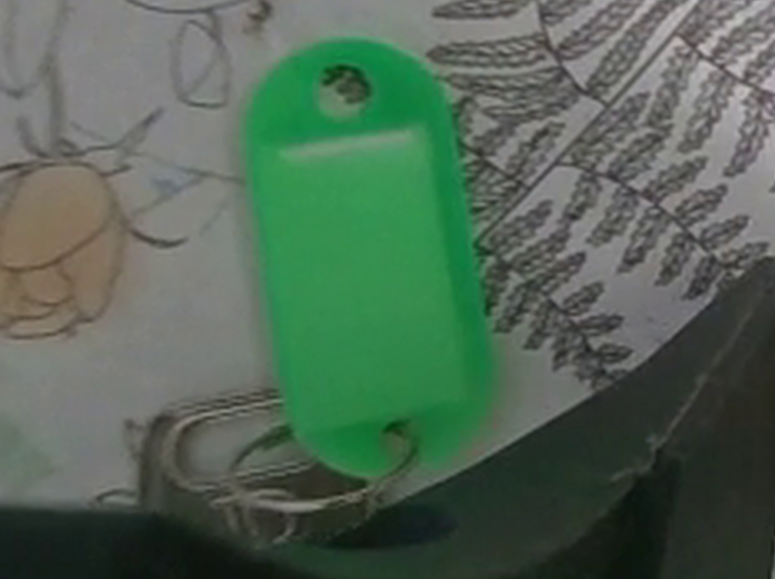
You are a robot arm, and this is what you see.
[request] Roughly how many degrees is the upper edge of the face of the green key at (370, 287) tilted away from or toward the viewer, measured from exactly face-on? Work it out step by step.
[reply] Normal (right, down, forward): (-0.18, 0.00, -0.98)
Result: 0°
